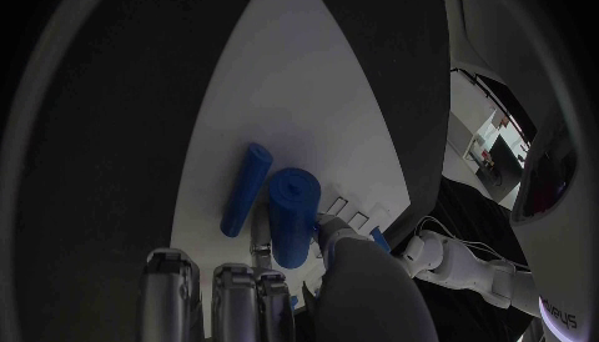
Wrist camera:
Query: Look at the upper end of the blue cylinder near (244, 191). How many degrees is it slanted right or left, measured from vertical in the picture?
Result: right by 22°
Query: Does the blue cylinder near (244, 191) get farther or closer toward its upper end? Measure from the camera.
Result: closer
